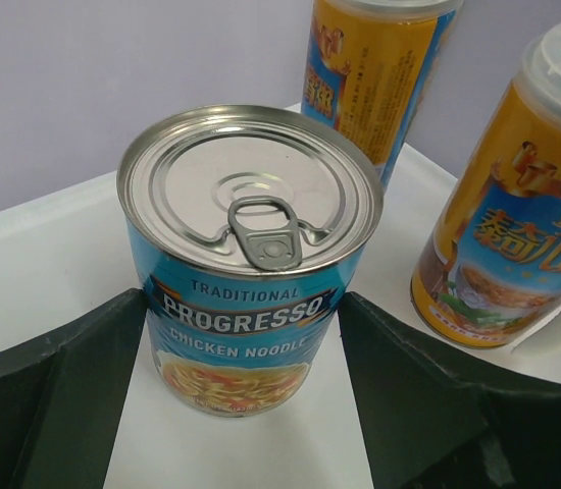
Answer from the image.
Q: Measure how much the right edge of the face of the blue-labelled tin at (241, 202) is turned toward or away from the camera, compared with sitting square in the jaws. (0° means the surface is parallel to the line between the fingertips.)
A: away from the camera by 5°
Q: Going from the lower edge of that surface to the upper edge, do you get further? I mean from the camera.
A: yes
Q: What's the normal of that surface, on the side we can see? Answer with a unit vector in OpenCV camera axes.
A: [0.15, -0.66, -0.74]
